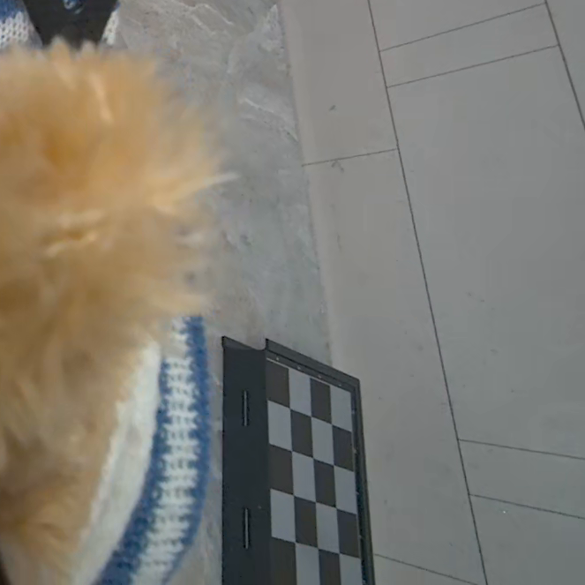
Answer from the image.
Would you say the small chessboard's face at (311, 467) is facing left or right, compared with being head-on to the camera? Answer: Right.
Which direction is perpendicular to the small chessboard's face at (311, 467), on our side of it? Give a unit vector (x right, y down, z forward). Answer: [0.87, -0.08, -0.48]
